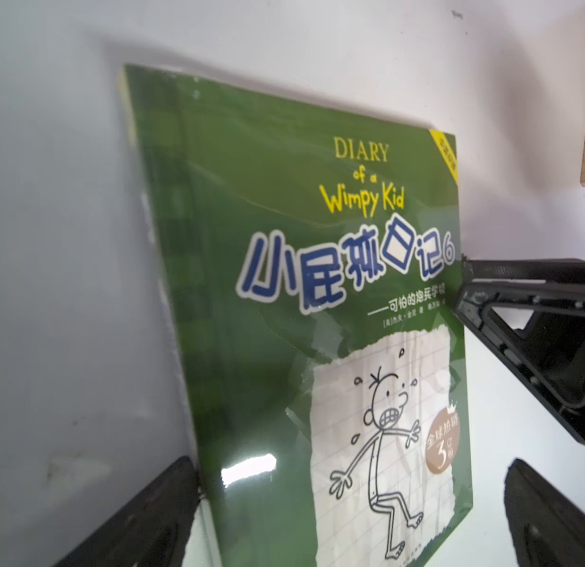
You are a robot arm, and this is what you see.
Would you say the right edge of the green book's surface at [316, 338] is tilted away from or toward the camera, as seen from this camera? Away from the camera
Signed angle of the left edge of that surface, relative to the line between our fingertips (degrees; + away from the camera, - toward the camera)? -39
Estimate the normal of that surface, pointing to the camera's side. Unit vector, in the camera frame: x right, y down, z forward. x=0.48, y=0.04, z=-0.88
